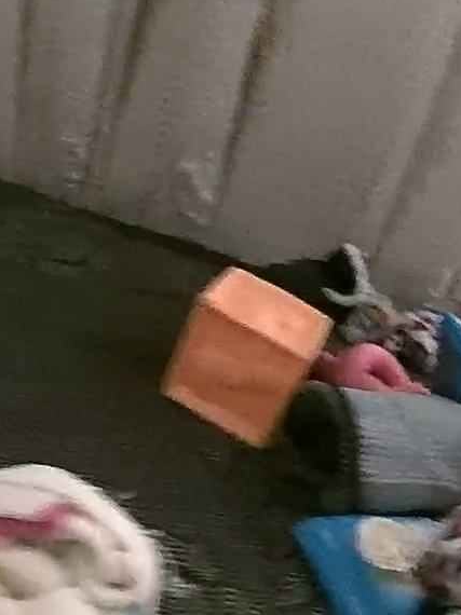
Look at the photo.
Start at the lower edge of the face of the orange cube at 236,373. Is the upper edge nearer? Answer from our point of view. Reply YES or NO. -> YES
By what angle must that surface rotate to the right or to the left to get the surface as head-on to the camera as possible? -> turn it to the right by 13°
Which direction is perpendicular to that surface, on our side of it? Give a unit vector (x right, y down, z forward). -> x=-0.22, y=0.17, z=-0.96
